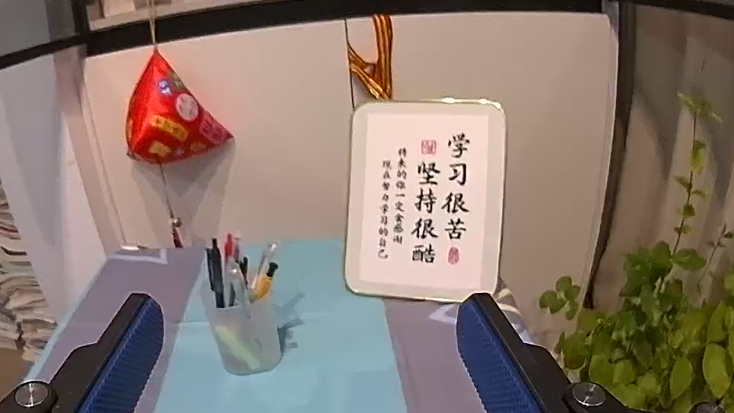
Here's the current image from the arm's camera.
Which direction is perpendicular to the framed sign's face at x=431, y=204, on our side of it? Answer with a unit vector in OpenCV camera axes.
x=-0.24, y=0.03, z=-0.97
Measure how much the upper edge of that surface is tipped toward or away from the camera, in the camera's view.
toward by 1 deg
